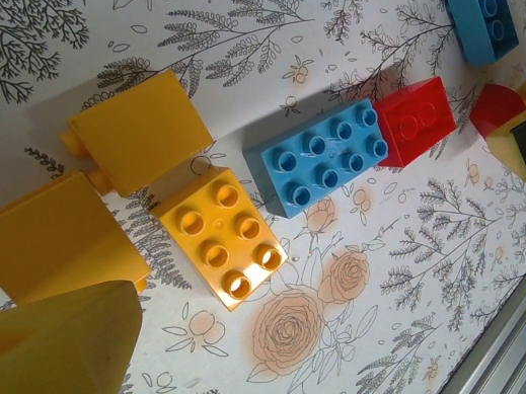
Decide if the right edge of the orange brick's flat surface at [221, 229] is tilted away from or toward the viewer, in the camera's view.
Away.

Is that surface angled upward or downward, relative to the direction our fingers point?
Up.

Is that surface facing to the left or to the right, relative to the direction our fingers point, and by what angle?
Right by 37 deg.

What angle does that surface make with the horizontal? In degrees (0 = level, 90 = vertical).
1 deg.

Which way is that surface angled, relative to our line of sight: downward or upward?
Down.

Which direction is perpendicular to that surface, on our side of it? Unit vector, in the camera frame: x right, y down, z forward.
x=0.41, y=0.11, z=-0.90

